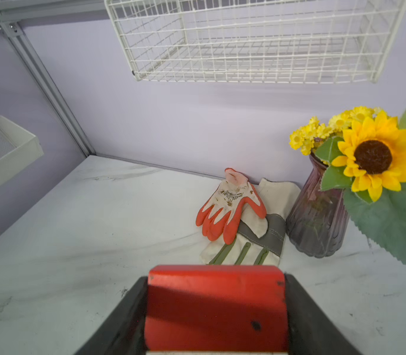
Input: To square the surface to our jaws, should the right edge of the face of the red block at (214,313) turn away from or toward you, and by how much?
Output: turn it 1° toward me
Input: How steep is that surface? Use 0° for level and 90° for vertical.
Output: 37°
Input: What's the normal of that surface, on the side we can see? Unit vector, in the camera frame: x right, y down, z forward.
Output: [-0.03, -0.15, -0.99]
